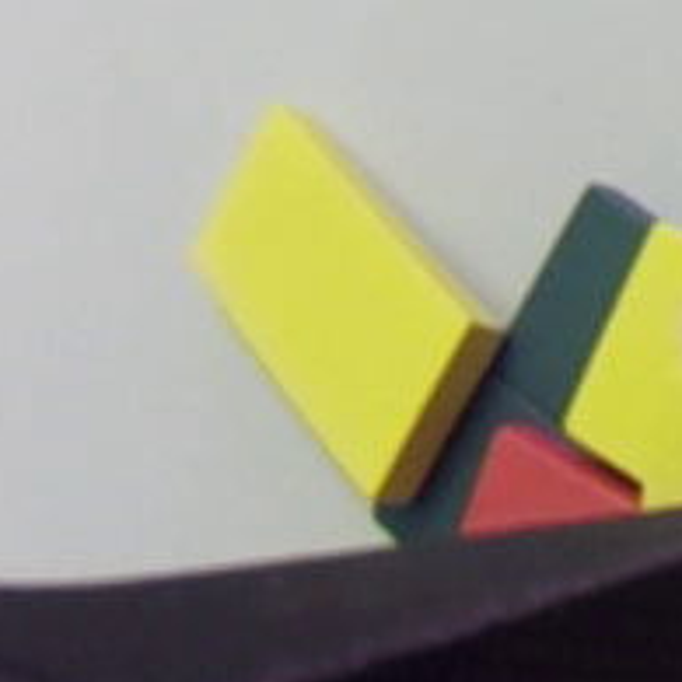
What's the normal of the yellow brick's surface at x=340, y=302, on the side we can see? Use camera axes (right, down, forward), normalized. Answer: [-0.68, -0.18, -0.72]
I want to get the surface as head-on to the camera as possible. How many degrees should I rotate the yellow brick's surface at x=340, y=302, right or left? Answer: Turn it 43° right
